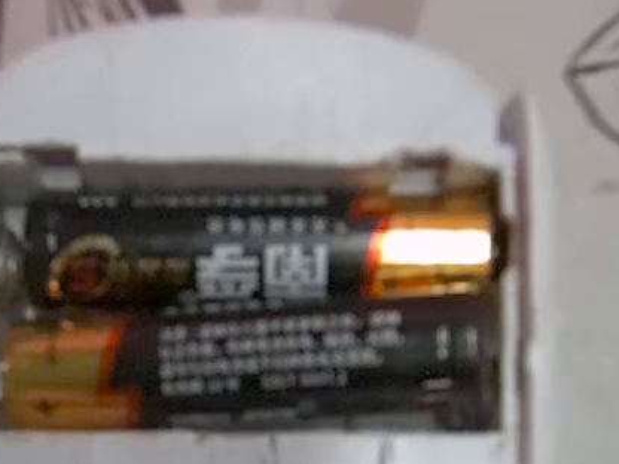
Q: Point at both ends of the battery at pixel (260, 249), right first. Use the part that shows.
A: (502, 248) and (21, 250)
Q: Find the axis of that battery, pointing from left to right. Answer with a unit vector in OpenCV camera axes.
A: x=1.00, y=0.00, z=0.01
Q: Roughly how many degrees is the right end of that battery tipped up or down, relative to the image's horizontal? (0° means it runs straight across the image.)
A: 0°.
